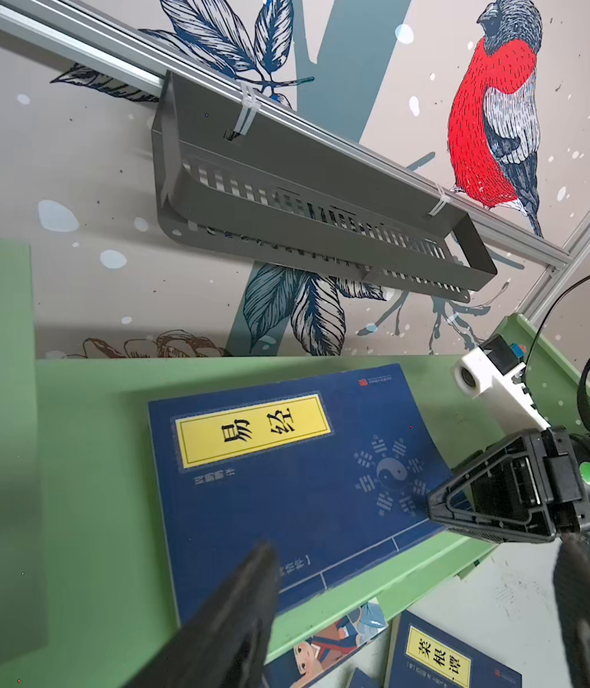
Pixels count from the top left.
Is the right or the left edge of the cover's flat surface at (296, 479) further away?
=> right
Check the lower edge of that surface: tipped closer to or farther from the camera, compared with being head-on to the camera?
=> closer
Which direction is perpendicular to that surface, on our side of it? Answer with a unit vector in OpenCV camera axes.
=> [0.32, -0.63, -0.71]
